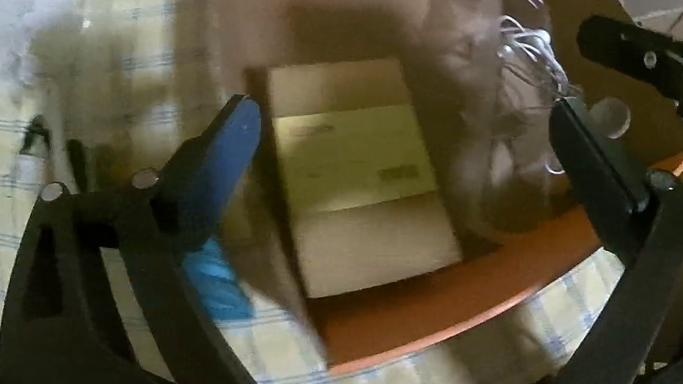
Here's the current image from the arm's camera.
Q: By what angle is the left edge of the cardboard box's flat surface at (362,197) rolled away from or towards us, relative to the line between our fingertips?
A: 14 degrees towards us
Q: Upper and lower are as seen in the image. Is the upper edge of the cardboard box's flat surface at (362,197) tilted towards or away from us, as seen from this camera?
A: away from us
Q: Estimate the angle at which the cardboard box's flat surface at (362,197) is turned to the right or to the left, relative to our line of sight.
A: 9 degrees to the right
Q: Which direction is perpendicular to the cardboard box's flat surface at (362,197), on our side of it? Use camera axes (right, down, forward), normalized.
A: [0.11, -0.15, -0.98]
